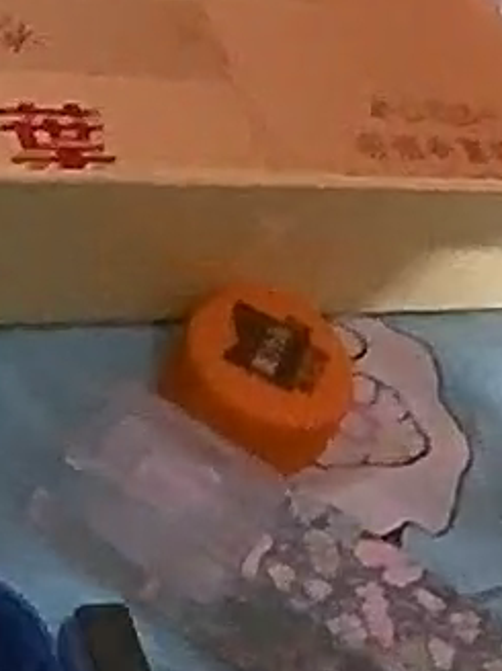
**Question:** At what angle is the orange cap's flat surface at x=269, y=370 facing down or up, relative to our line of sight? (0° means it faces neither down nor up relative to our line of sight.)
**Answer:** 41 degrees up

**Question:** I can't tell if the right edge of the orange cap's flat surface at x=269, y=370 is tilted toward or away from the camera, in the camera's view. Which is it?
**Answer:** Away

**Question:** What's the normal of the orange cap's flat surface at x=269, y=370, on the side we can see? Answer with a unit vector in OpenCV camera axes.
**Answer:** (0.37, -0.62, -0.69)

